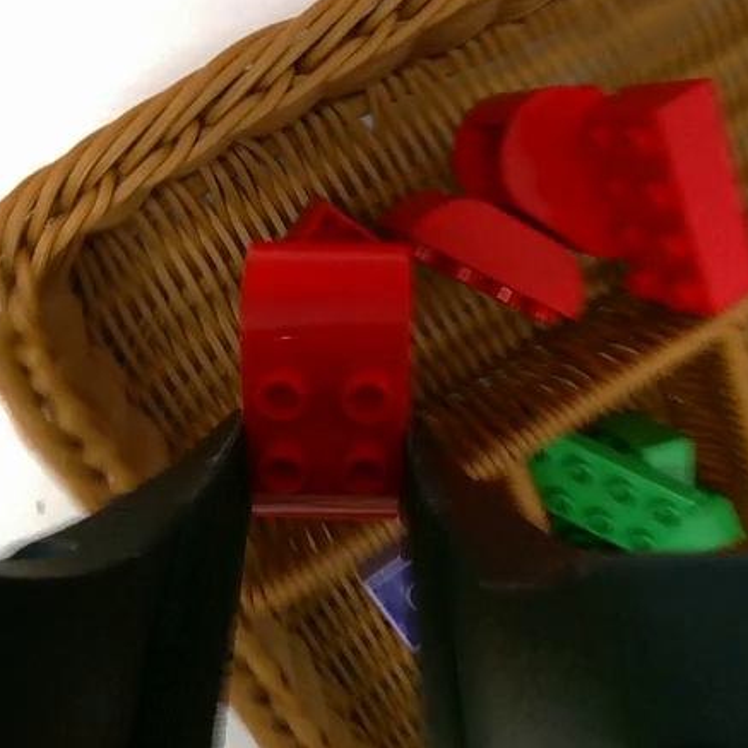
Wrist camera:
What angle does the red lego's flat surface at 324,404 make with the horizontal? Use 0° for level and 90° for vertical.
14 degrees
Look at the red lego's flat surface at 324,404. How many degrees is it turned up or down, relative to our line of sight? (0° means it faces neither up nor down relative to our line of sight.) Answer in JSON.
{"direction": "down", "degrees": 25}
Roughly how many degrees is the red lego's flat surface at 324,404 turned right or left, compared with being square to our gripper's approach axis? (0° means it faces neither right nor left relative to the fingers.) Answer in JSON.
{"direction": "none", "degrees": 0}
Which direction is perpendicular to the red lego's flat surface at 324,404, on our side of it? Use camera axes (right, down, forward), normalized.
x=0.02, y=0.38, z=-0.93
